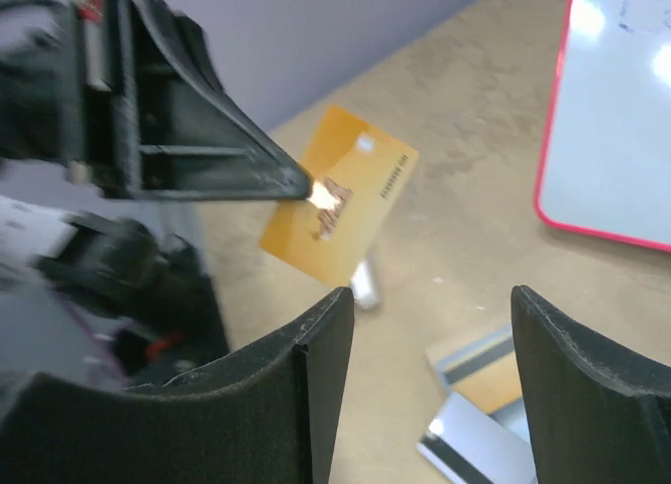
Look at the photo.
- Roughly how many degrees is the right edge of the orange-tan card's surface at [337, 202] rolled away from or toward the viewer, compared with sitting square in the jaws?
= 0°
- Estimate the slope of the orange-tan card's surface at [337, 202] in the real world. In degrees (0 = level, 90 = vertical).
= 40°
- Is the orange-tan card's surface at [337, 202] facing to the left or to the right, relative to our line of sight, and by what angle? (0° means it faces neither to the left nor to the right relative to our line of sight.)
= left by 12°
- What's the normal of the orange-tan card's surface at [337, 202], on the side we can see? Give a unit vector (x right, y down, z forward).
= [-0.22, 0.03, -0.98]
